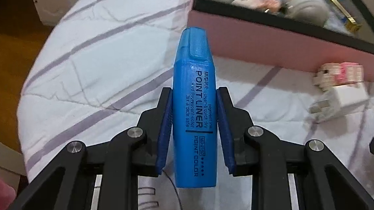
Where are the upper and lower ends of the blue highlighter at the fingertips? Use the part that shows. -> (195,27) and (193,187)
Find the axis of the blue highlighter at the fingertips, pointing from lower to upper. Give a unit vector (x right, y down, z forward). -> [0.02, -0.97, 0.23]
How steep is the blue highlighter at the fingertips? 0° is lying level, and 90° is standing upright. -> 14 degrees.
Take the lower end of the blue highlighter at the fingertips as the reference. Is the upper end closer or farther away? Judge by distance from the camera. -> Farther away.
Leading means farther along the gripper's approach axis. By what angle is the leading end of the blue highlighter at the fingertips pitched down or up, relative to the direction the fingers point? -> 44 degrees up.
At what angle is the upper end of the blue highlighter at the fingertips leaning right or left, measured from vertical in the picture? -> 1 degree right.
